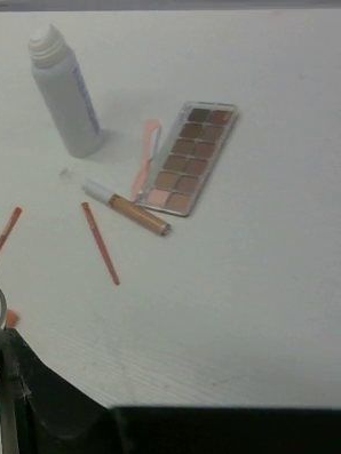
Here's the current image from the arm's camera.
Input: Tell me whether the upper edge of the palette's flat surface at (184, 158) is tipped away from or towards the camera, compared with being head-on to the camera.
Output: Away
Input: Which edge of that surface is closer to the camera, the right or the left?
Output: Right
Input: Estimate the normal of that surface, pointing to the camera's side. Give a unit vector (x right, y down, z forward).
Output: x=-0.12, y=-0.51, z=-0.85
